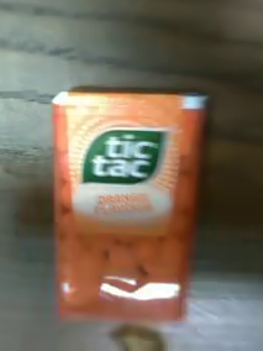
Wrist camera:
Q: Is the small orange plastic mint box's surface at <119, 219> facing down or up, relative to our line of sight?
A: down
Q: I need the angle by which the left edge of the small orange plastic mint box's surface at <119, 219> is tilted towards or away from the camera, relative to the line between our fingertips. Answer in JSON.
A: {"direction": "towards", "degrees": 4}
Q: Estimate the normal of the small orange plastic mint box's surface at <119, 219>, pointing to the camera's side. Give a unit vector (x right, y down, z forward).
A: [0.01, 0.34, -0.94]
